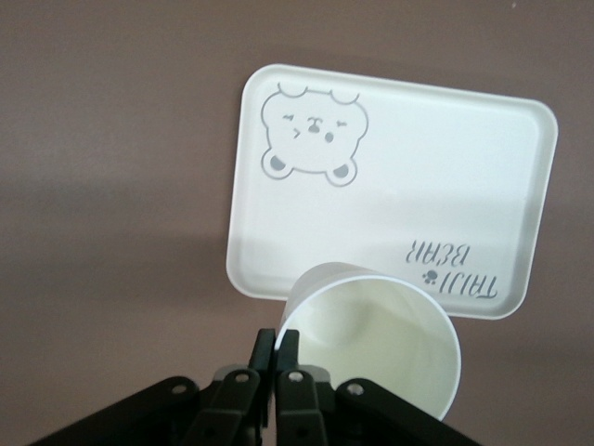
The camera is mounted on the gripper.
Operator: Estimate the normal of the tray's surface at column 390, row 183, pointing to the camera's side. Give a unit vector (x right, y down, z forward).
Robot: [0.05, 0.12, -0.99]
